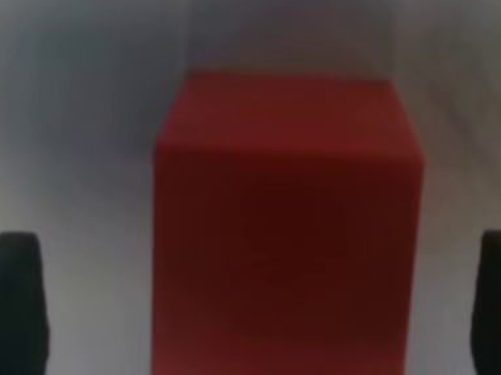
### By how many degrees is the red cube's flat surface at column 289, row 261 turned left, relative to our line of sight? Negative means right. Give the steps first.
Normal (right, down, forward): (-0.07, 0.38, -0.92)
Result: 1

